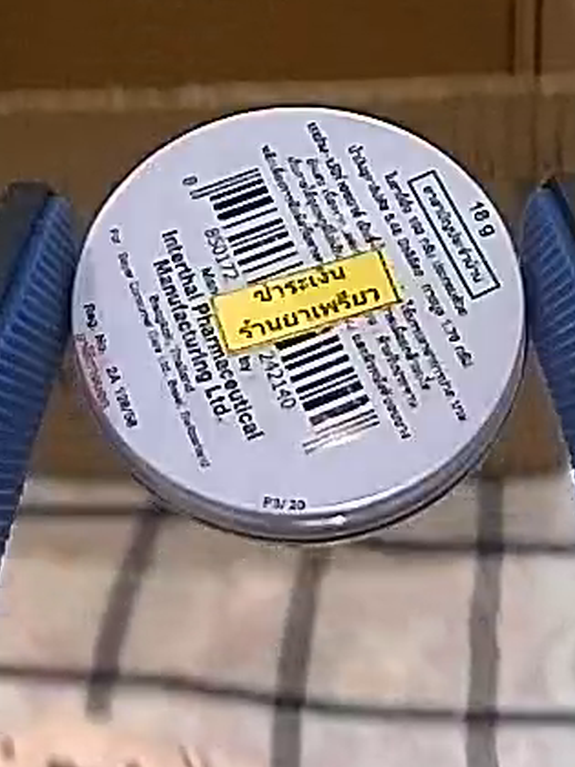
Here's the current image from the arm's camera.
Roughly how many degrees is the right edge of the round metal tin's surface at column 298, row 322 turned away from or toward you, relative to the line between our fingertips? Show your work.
Normal (right, down, forward): (-0.04, -0.33, -0.94)
Line between the fingertips: (1.00, 0.00, 0.00)
Result: 2 degrees toward

